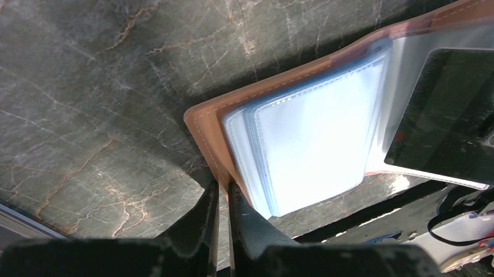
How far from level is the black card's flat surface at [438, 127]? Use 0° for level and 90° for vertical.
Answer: 46°
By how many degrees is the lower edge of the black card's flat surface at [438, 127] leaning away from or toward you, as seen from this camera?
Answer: away by 43°
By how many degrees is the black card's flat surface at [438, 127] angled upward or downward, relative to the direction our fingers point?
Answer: down by 6°
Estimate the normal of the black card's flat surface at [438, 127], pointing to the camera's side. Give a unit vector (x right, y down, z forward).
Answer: (-0.44, 0.71, -0.56)
